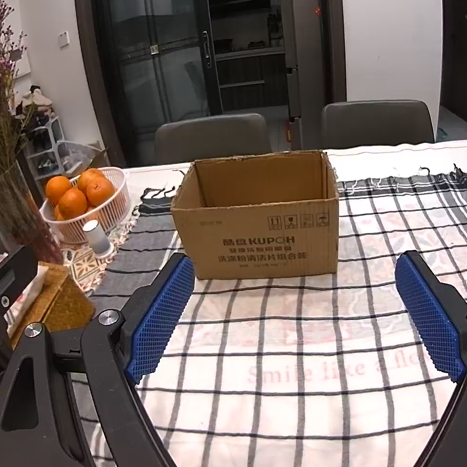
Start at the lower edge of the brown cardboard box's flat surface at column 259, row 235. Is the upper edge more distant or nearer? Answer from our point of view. nearer
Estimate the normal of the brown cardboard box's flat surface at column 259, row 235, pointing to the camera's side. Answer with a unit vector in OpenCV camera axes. [-0.13, 0.67, -0.73]
